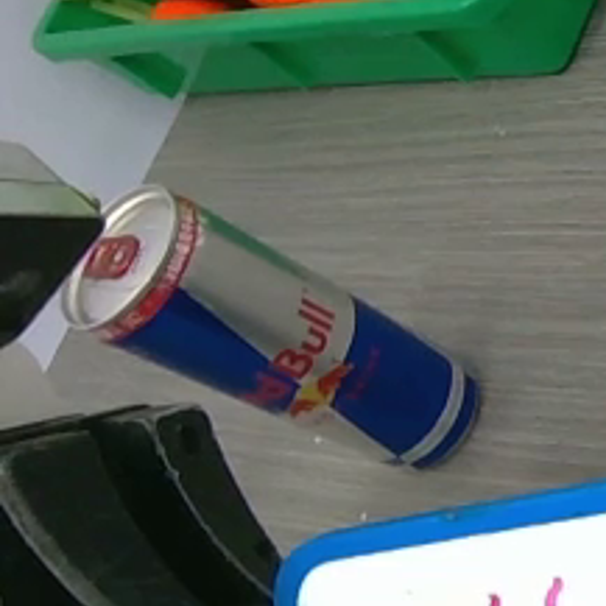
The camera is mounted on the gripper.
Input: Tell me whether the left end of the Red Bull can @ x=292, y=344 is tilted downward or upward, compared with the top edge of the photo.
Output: Up
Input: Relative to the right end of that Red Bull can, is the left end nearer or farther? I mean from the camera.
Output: Nearer
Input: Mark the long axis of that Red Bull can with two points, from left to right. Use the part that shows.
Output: x=88, y=238 and x=467, y=435
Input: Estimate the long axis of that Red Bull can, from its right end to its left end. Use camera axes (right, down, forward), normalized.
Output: [-0.76, -0.46, -0.46]
